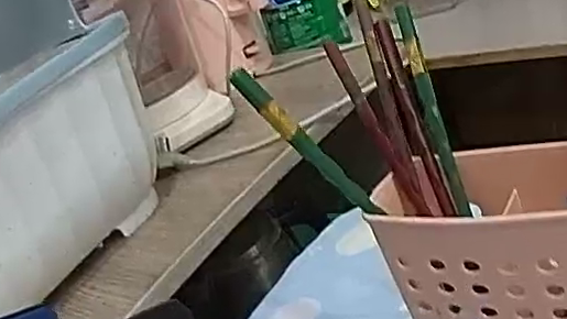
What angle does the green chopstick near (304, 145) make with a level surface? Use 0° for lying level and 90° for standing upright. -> 69 degrees
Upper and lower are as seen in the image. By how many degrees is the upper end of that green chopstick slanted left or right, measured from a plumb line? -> 21 degrees left
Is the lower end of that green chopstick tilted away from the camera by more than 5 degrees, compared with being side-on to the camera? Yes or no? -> Yes
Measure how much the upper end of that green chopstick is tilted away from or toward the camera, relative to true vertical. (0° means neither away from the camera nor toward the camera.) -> 3 degrees toward
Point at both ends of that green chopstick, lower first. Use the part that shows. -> (379, 218) and (232, 69)
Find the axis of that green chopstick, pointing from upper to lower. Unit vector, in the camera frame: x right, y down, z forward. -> (0.69, 0.63, 0.36)
